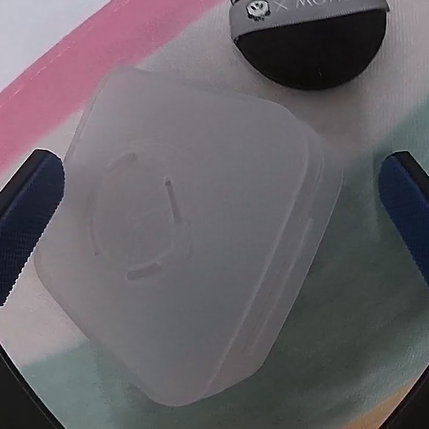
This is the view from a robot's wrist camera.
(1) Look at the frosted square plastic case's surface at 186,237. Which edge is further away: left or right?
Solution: Left.
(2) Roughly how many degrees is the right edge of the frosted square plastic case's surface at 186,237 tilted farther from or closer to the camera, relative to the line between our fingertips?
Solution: 14 degrees closer.
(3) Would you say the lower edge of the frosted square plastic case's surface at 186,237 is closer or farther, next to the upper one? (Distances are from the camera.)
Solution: Farther.
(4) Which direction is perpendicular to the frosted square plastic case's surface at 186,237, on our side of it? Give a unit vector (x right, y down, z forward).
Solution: [-0.25, 0.10, -0.96]
